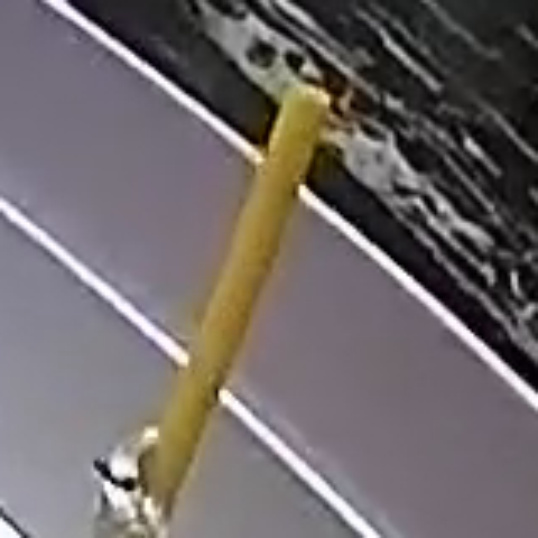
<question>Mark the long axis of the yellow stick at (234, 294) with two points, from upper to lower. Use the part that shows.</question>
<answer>(313, 83) and (148, 502)</answer>
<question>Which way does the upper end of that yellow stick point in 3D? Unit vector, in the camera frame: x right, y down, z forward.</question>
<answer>(0.40, -0.89, -0.21)</answer>
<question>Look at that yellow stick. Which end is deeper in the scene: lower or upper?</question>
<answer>lower</answer>
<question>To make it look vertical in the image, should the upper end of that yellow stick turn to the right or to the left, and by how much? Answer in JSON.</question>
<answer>{"turn": "left", "degrees": 21}</answer>
